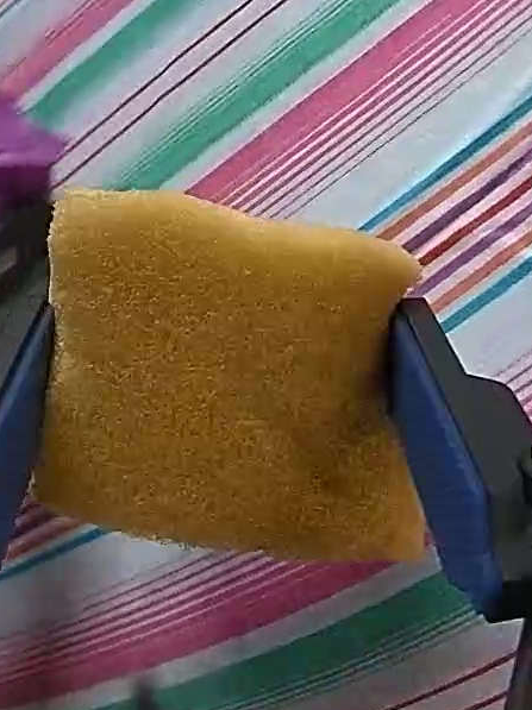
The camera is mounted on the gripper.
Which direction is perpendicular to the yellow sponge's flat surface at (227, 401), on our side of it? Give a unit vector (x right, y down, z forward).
[0.07, 0.20, -0.98]
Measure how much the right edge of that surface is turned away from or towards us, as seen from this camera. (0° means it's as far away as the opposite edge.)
Away from us by 1°
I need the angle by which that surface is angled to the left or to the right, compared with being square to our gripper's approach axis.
0°
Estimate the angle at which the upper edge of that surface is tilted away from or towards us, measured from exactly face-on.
Towards us by 15°
